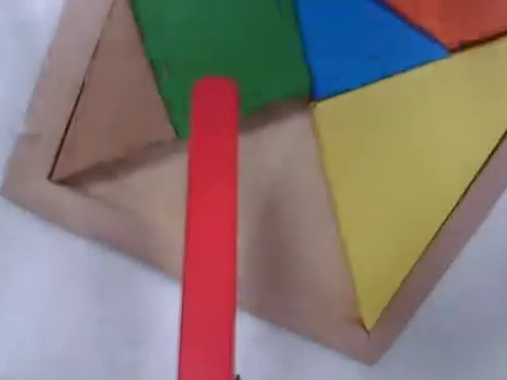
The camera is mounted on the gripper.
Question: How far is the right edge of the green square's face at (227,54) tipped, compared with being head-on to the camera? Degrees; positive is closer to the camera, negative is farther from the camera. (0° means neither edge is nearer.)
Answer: -3

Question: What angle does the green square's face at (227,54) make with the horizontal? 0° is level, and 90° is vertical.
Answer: 5°

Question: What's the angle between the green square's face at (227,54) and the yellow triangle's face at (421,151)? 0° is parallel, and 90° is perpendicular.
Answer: 3°

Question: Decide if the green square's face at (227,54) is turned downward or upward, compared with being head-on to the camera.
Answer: down

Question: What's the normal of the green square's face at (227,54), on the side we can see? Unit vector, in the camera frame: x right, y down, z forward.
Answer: x=0.10, y=0.37, z=-0.92

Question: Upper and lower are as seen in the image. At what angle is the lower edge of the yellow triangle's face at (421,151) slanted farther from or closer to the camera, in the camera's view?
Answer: 17° farther

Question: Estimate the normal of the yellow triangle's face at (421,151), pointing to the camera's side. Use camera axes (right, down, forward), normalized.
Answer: x=0.06, y=0.33, z=-0.94

